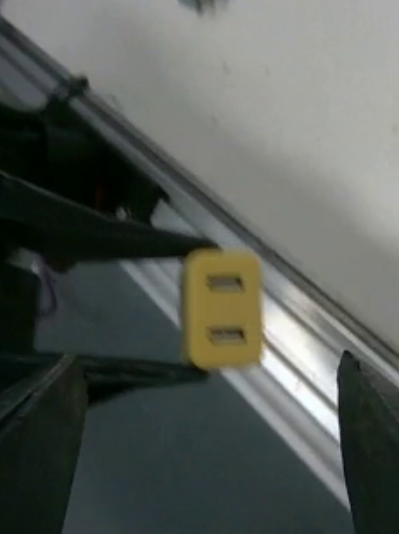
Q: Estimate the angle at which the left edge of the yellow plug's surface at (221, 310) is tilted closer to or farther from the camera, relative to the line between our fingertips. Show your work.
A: Normal (right, down, forward): [0.07, -0.16, -0.99]
Line between the fingertips: [1.00, 0.00, -0.06]
Result: Closer to the camera by 7°
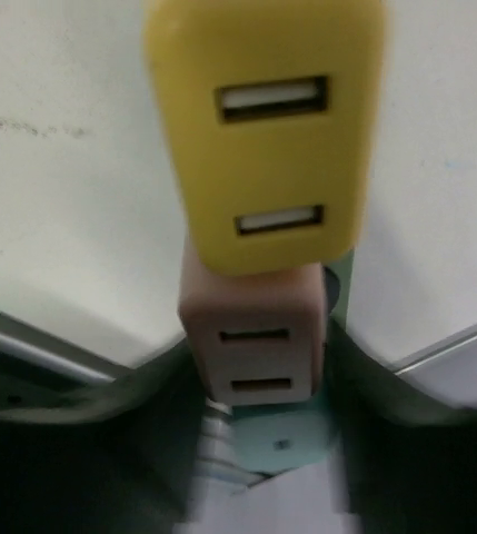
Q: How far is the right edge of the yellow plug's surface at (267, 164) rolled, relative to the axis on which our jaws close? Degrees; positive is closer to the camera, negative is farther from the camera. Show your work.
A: Normal (right, down, forward): [0.04, 0.77, -0.63]
Line between the fingertips: [0.99, 0.00, -0.12]
Result: -7
